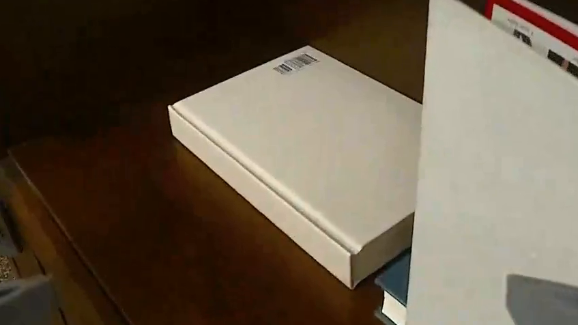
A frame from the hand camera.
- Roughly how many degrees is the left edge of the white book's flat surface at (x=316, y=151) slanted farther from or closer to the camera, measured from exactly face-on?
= 5 degrees farther from the camera
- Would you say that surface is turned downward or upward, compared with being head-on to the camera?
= Upward
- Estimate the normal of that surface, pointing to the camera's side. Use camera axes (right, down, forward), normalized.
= (-0.07, -0.78, -0.62)
